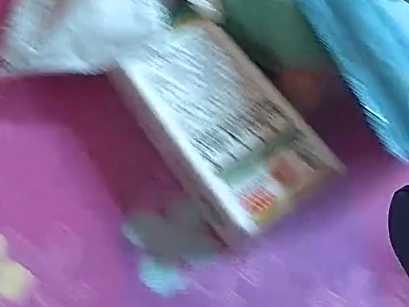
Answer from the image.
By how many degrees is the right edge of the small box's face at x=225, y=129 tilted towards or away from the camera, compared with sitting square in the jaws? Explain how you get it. Normal (right, down, forward): x=0.10, y=-0.45, z=-0.89
Line between the fingertips: x=1.00, y=0.00, z=0.05
Result: Away by 3 degrees
